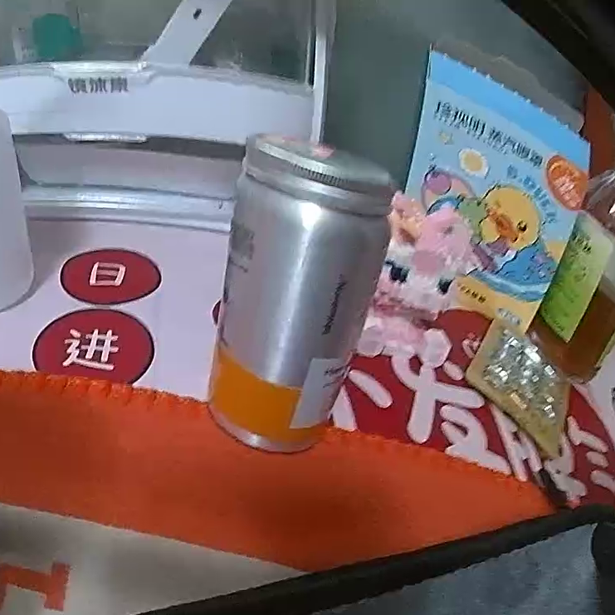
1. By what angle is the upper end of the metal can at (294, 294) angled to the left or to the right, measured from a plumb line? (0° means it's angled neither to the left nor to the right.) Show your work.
Ends: upper (319, 144); lower (254, 446)
Axis, lower to upper (right, down, forward): [0.27, -0.87, -0.41]
Up: [0.27, -0.82, -0.51]
Result: 1° left
